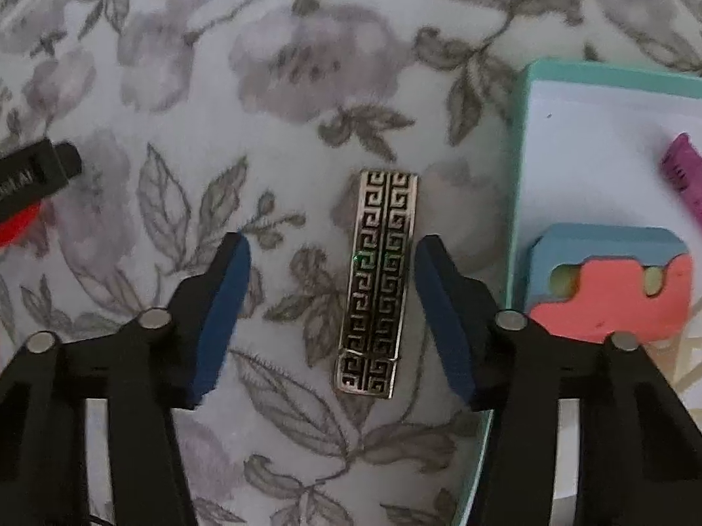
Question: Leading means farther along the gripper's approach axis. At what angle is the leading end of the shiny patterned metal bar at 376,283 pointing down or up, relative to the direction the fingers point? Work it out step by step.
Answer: Ends: upper 389,170; lower 360,395
Axis, lower to upper (right, down, forward): (0.12, -0.99, -0.05)
Fingers: (-0.05, -0.54, 0.84)
Result: Up by 60°.

